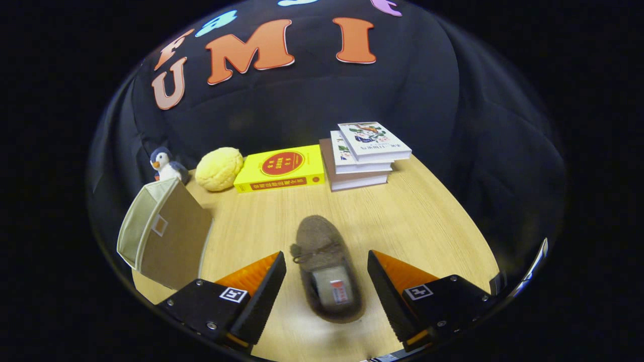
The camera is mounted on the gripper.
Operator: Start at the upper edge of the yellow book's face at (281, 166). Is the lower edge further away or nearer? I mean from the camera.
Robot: Nearer.
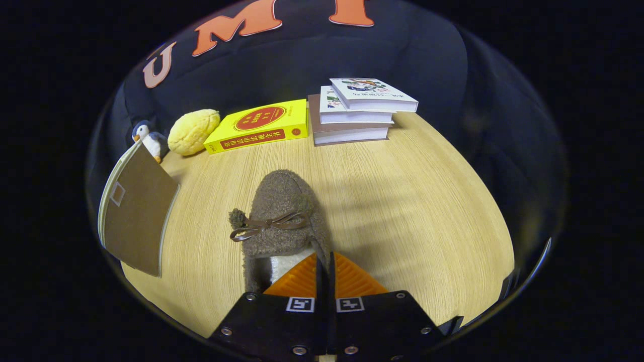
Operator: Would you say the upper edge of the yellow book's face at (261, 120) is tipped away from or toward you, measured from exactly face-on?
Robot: Away from me.
